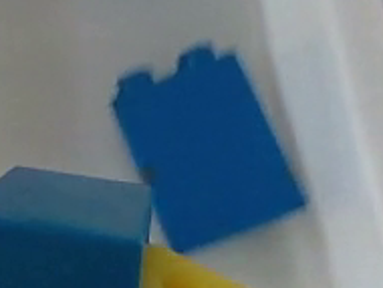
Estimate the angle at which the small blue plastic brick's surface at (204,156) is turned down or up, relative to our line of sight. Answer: up by 4 deg
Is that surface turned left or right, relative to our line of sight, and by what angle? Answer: right by 4 deg
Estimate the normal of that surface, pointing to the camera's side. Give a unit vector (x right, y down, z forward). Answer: [0.05, -0.09, -1.00]
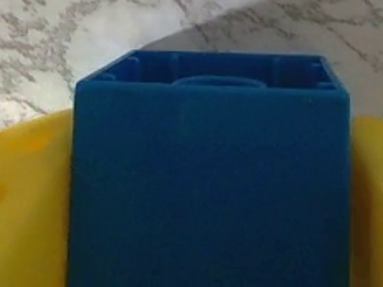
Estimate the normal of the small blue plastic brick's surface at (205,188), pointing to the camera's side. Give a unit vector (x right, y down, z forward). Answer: [-0.08, 0.25, -0.96]
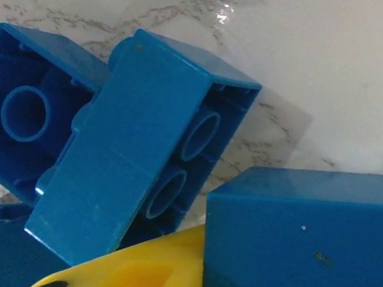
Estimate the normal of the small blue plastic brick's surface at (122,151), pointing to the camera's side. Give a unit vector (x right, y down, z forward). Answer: [-0.45, 0.07, -0.89]
